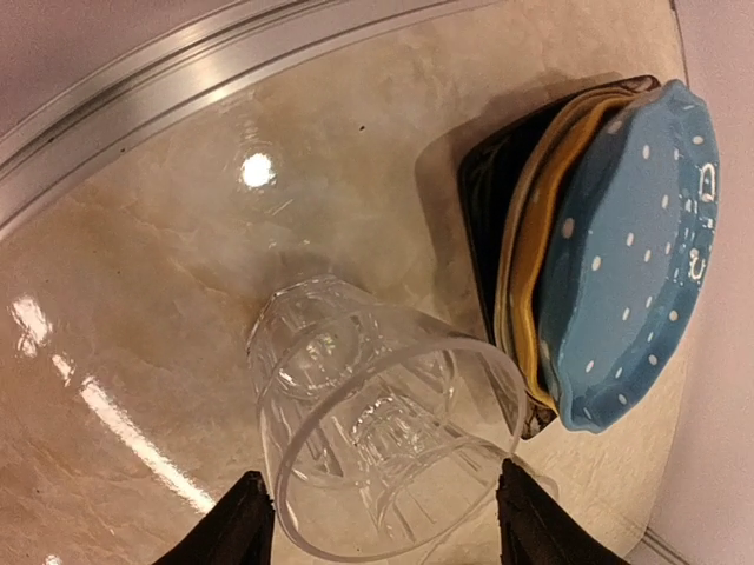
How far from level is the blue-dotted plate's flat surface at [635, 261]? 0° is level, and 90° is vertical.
5°.
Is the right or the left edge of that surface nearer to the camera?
The left edge.
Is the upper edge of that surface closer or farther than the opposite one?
Closer.
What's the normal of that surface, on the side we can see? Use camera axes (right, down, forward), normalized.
[0.50, 0.33, -0.80]
